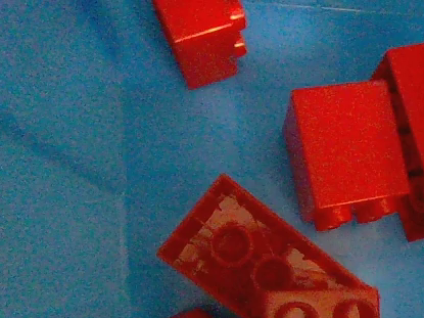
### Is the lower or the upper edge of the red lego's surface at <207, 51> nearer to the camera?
Upper.

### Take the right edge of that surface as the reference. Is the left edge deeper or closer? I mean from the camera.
Closer.

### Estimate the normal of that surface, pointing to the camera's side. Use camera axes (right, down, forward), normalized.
[0.37, 0.87, -0.34]

